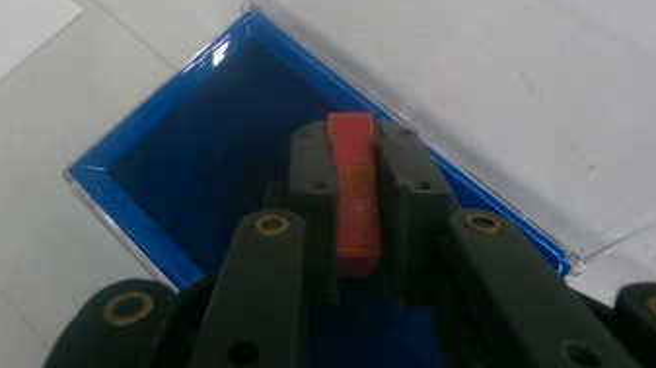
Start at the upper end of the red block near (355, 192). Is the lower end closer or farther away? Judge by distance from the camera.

closer

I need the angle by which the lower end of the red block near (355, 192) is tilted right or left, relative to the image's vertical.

right by 4°

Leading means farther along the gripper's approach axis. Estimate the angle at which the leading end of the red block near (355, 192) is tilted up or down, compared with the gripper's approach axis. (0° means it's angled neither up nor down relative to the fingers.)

up by 44°

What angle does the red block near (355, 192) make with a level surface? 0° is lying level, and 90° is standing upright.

7°

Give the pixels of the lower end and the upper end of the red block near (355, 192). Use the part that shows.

(361, 275) and (350, 112)

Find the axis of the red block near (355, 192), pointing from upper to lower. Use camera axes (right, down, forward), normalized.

(0.03, 0.93, -0.35)

